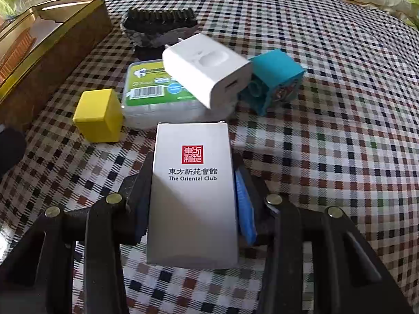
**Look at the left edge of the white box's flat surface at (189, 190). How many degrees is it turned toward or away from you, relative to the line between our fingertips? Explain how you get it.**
Normal (right, down, forward): [0.03, -0.46, -0.89]
Line between the fingertips: [1.00, -0.01, 0.08]
Result: Away from me by 2°.

